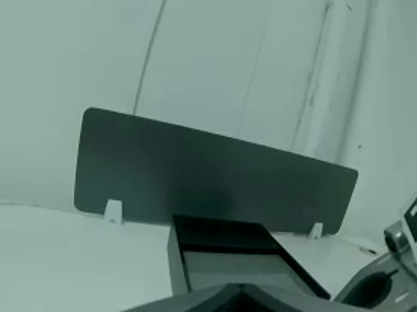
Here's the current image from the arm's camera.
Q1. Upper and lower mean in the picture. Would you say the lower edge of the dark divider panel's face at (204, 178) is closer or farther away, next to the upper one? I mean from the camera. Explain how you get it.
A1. Normal (right, down, forward): (0.22, 0.19, -0.96)
Result: farther away

